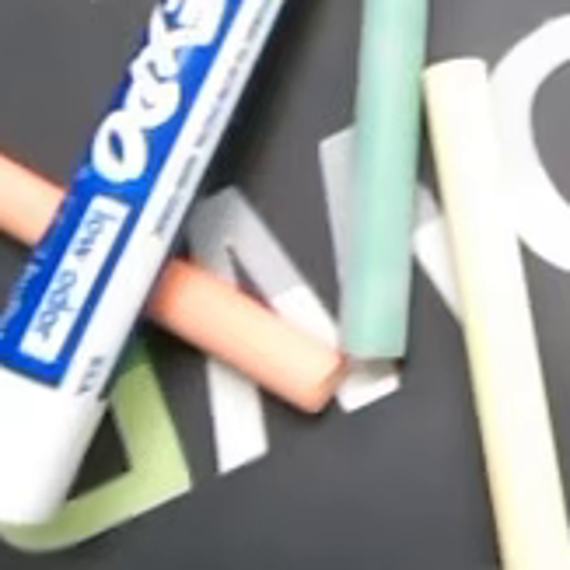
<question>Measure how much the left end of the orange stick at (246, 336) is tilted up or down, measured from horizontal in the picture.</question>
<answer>Up by 32°.</answer>
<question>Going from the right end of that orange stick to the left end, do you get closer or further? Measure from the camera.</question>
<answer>Further.</answer>
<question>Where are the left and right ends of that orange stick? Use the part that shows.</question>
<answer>(154, 278) and (336, 394)</answer>
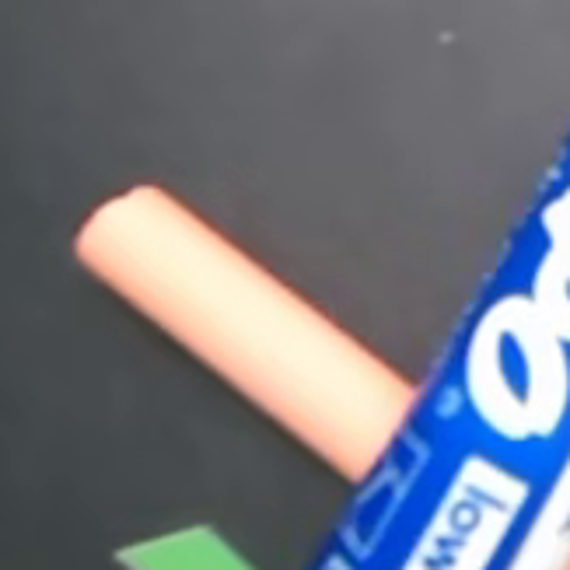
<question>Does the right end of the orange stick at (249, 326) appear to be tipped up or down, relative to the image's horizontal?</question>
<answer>Down.</answer>
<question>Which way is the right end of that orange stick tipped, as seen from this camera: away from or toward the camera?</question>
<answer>Toward.</answer>
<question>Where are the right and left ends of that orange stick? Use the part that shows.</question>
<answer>(392, 441) and (98, 205)</answer>
